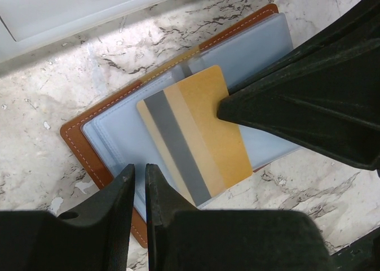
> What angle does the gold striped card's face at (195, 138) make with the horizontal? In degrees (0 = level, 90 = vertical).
10 deg
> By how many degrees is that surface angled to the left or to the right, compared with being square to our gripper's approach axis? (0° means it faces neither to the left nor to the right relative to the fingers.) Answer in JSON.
{"direction": "right", "degrees": 11}
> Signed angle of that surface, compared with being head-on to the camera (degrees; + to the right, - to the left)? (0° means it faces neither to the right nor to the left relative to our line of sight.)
21
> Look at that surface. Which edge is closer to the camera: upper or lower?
upper
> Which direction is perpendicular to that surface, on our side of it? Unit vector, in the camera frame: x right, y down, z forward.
x=0.32, y=0.31, z=-0.89
